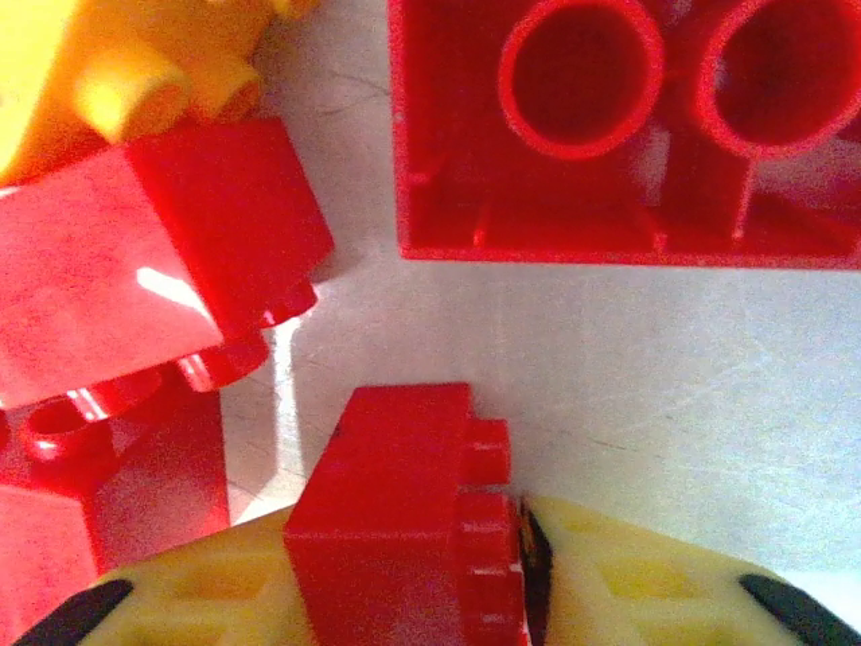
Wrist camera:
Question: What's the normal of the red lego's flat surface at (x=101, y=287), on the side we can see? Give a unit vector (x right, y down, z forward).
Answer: x=-0.12, y=0.40, z=-0.91

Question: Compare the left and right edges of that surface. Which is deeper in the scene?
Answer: Left

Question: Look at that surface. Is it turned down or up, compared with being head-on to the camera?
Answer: Down

